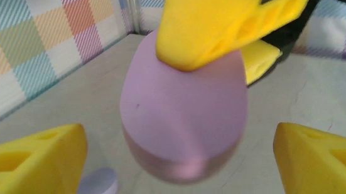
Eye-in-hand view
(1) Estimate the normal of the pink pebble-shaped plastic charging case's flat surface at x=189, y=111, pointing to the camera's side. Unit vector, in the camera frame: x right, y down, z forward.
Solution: x=-0.03, y=-0.43, z=-0.90
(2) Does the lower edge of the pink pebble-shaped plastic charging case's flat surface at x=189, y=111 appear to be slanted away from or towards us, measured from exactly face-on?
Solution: Towards us.
